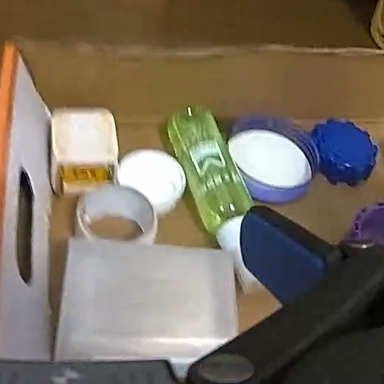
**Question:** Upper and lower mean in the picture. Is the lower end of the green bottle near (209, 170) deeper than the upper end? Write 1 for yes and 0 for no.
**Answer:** 0

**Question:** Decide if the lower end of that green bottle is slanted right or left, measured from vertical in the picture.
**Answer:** Right

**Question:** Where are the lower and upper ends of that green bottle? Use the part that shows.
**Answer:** (232, 233) and (185, 107)

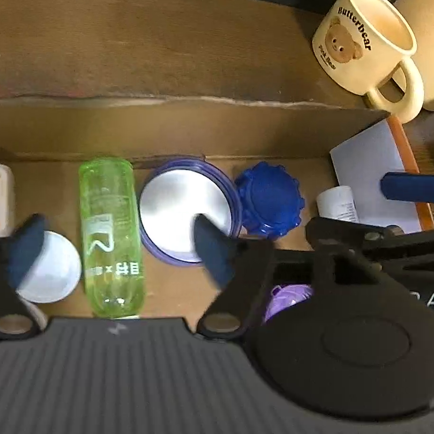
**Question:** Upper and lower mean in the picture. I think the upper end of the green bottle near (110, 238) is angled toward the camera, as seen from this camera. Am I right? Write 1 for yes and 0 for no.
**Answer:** 0

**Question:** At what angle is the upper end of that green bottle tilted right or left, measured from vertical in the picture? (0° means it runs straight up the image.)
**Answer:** 5° left

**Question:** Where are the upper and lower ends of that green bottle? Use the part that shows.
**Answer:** (103, 157) and (117, 318)

